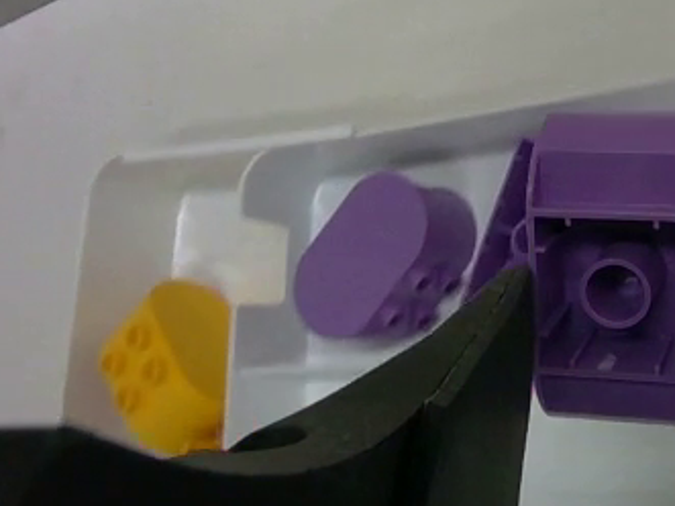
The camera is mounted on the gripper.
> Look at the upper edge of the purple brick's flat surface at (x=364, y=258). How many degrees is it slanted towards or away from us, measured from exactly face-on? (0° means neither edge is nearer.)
away from us by 6°
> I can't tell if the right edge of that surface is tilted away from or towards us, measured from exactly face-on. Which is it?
towards us
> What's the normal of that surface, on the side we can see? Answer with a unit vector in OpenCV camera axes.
[-0.66, -0.08, -0.75]
